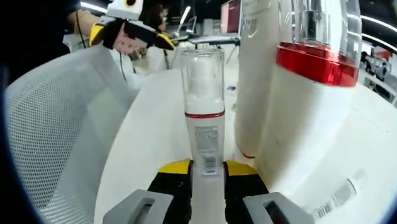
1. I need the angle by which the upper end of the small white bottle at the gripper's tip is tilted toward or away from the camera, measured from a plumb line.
away by 7°
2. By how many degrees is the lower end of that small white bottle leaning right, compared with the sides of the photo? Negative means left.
3
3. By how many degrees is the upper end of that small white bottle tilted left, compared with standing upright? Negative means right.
0
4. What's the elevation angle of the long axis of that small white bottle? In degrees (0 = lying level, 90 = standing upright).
83°
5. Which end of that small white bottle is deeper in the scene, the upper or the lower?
lower
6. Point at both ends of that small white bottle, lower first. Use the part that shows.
(x=208, y=175) and (x=201, y=49)
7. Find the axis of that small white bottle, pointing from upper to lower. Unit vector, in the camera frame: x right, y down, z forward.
x=0.06, y=0.90, z=0.42
